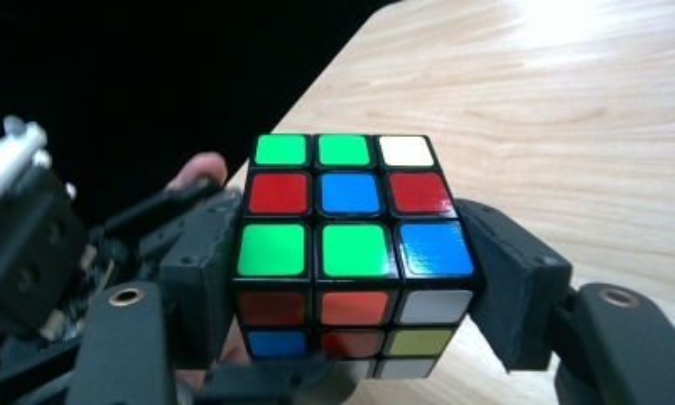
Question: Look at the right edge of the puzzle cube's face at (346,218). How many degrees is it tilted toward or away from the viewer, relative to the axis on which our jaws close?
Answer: away from the viewer by 2°

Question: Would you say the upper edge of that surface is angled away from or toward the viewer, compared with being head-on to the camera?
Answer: away from the viewer

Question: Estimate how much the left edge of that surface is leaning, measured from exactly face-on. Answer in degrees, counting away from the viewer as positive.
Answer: -7

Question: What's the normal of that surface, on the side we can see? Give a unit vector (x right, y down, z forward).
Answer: [0.08, -0.67, -0.74]

